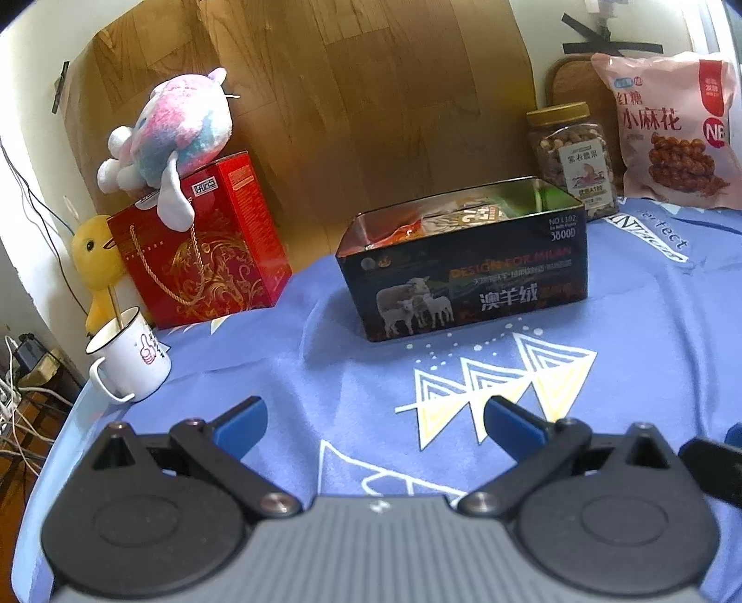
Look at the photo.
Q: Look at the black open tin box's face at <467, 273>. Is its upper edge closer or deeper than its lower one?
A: closer
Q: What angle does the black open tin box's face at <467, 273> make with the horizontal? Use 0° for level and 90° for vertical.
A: 86°
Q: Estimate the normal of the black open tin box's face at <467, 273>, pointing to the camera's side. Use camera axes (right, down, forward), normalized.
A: x=-0.10, y=0.51, z=-0.86
